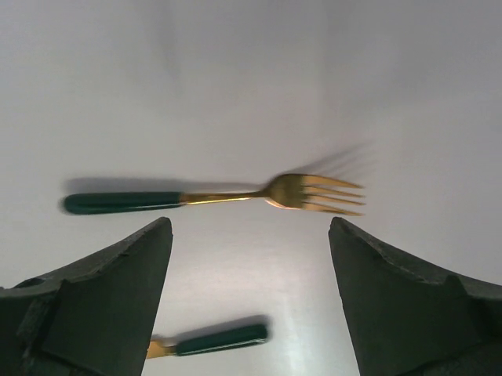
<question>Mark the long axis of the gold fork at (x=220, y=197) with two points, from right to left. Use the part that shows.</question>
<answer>(x=363, y=189) and (x=63, y=205)</answer>
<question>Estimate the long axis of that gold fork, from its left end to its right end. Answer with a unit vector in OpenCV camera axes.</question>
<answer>x=0.99, y=-0.06, z=-0.10</answer>
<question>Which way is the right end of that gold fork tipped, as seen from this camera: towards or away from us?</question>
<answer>Towards</answer>
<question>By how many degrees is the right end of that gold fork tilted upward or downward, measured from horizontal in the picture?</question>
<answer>3 deg up</answer>
